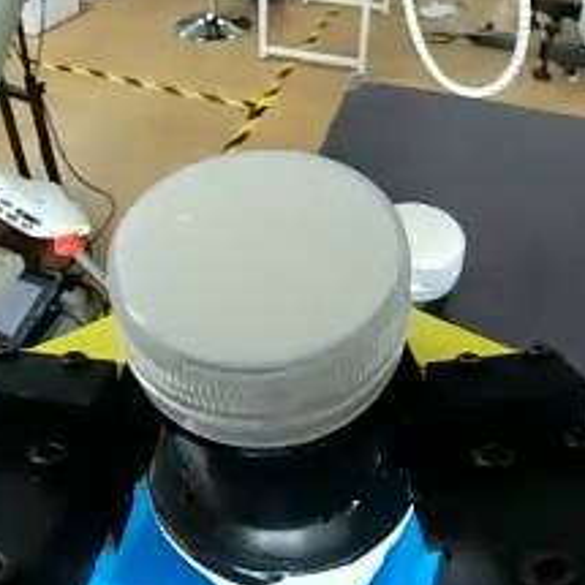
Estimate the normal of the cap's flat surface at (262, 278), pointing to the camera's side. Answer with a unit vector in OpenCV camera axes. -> x=-0.03, y=-0.48, z=-0.88
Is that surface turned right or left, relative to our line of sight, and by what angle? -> 5° left
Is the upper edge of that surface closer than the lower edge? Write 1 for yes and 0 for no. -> 0
